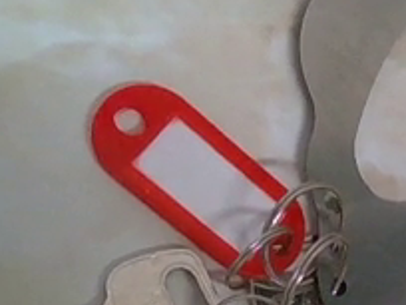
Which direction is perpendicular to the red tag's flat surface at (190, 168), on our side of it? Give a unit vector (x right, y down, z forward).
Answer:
(0.28, -0.23, -0.93)
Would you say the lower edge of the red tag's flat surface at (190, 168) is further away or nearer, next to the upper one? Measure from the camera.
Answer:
Nearer.
